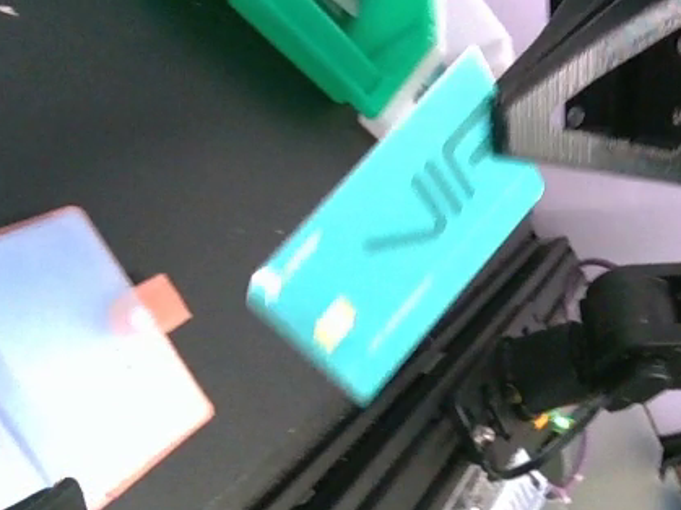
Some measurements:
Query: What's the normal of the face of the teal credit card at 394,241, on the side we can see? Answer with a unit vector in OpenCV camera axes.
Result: x=0.49, y=0.22, z=-0.84
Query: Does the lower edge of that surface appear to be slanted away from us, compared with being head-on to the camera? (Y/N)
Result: Y
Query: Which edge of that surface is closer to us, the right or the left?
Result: Left.
